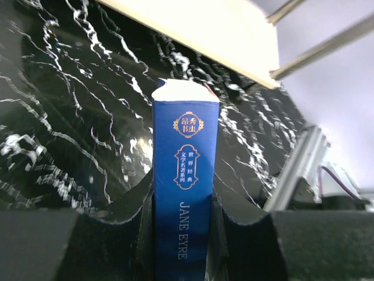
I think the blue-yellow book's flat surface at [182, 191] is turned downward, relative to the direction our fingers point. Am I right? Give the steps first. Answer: Normal (right, down, forward): [0.12, 0.29, -0.95]
Fingers: [0.01, -0.76, 0.66]
Result: no
